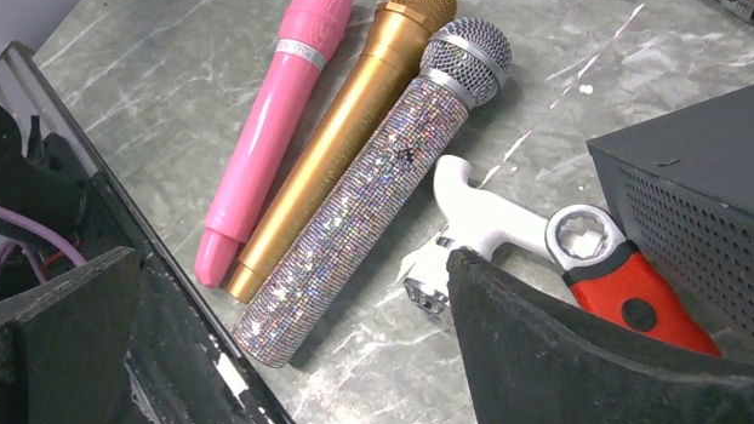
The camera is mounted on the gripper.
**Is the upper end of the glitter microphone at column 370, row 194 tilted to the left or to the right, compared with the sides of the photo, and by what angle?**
To the right by 37°.

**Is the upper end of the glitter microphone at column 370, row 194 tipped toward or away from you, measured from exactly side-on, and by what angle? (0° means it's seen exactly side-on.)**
Away from me by 3°.

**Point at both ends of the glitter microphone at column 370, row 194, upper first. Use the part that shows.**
column 495, row 26 and column 250, row 354

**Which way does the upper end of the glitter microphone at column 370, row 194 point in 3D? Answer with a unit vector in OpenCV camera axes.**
[0.60, -0.80, 0.03]

